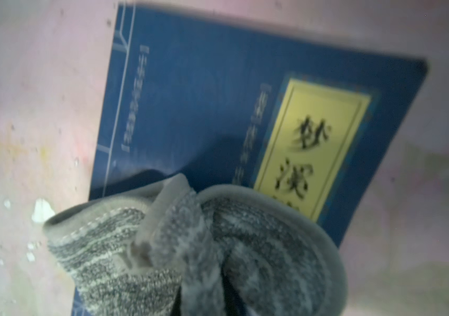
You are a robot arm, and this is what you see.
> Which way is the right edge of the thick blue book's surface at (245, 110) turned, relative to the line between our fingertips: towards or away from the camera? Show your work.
Normal (right, down, forward): (0.00, 0.05, -1.00)
Line between the fingertips: (0.99, 0.01, 0.15)
Result: Towards.
